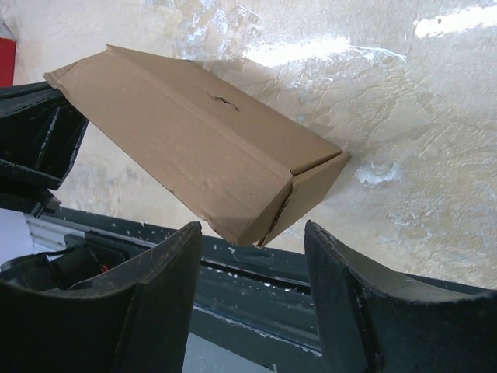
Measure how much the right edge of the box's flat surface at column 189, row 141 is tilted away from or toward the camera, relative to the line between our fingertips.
toward by 6 deg
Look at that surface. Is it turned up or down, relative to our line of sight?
up
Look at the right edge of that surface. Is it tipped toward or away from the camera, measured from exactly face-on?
toward
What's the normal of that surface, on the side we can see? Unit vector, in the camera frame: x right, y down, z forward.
(-0.13, -0.44, -0.89)
